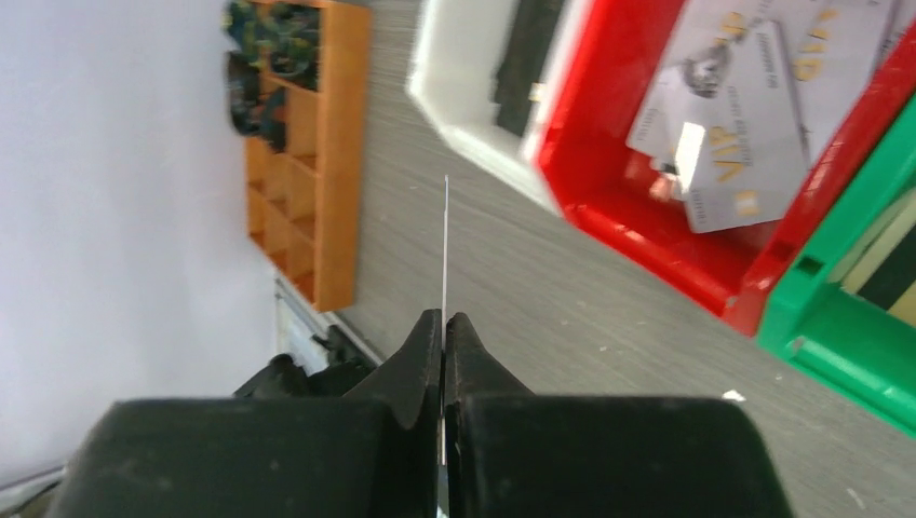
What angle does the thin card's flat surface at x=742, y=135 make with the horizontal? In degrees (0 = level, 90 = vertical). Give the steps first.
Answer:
Normal (right, down, forward): [-0.76, 0.16, -0.63]
Up: [-0.76, 0.16, -0.63]
Result: 1 degree
